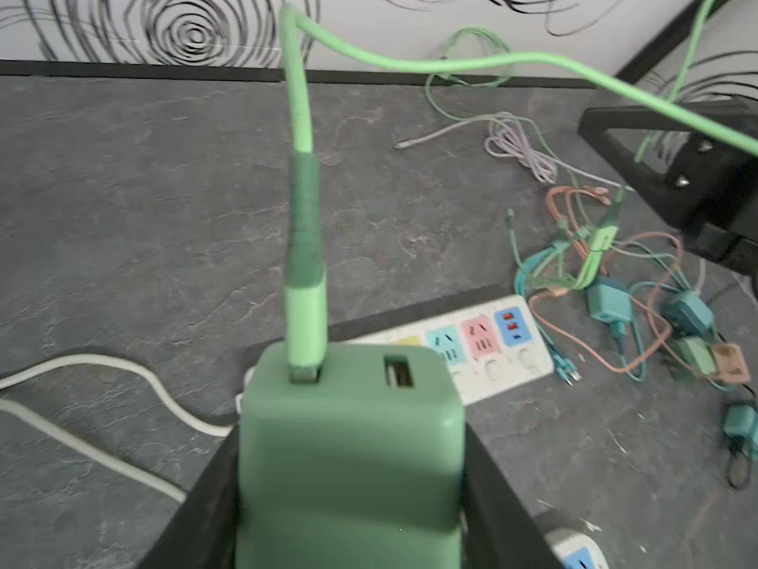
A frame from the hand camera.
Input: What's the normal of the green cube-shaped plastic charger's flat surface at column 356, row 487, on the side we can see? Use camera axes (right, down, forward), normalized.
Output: x=0.05, y=0.27, z=-0.96
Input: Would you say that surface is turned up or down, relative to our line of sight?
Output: Down
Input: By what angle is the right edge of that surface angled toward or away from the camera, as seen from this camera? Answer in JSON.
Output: {"direction": "none", "degrees": 0}
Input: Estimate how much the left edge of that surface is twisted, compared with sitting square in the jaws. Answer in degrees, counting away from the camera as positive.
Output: 1
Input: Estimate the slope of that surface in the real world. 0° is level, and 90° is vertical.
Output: 39°
